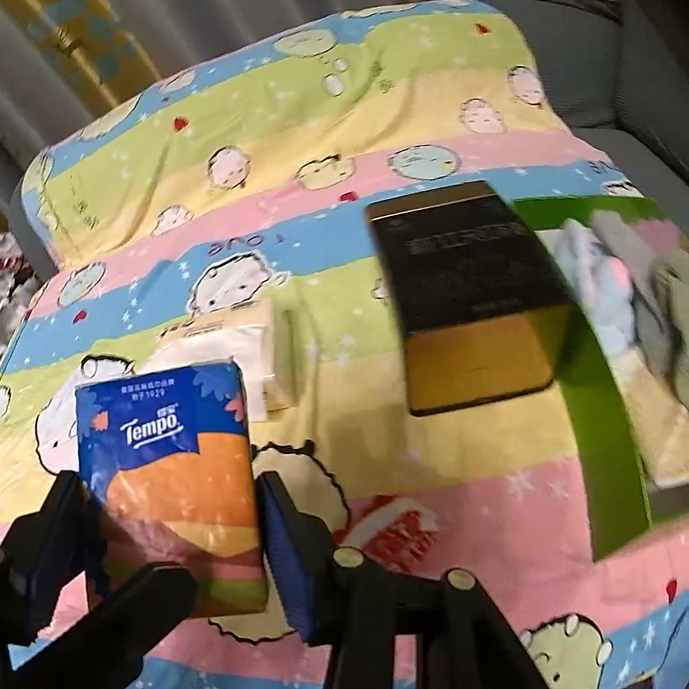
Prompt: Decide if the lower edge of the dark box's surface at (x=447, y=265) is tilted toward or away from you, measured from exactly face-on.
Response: Toward

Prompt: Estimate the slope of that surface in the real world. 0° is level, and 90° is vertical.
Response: 1°

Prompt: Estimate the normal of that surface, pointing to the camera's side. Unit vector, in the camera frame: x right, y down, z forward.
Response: [-0.22, -0.62, -0.75]

